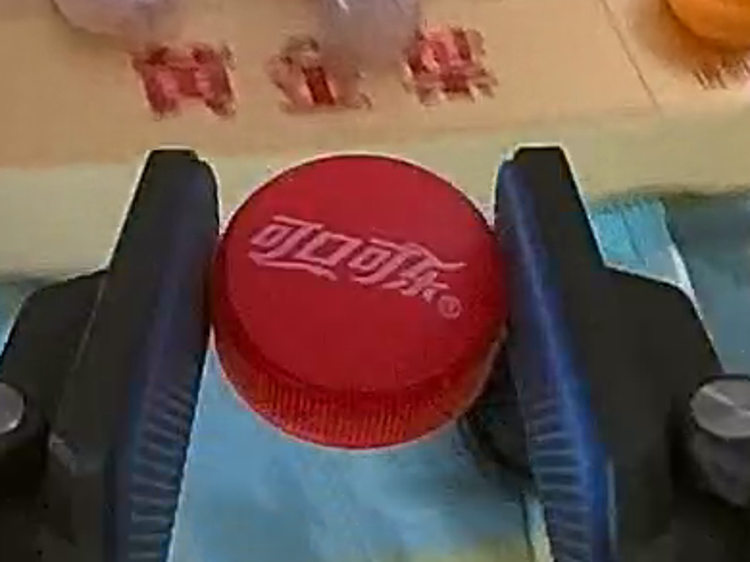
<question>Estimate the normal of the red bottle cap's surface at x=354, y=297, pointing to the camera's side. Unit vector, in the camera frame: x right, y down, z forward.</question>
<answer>[0.07, -0.49, -0.87]</answer>
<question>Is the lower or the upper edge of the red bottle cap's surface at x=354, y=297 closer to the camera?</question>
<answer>Lower.</answer>
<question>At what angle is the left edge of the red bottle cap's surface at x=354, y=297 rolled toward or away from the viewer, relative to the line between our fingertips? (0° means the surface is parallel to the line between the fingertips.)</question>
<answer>3 degrees toward.</answer>
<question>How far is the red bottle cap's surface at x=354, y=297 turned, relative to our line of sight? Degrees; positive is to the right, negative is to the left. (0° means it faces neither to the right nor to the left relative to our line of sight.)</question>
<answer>4</answer>
